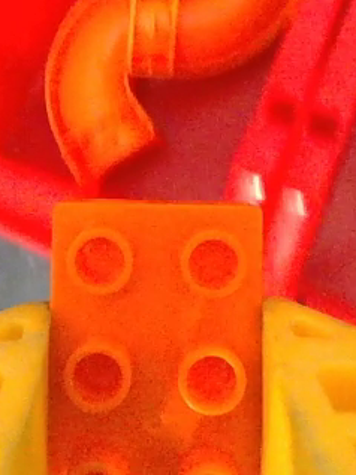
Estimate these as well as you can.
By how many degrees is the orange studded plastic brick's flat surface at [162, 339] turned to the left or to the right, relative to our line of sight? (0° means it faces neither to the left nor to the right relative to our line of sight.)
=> 0°.
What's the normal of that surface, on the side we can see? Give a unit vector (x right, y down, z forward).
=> (0.02, 0.05, -1.00)
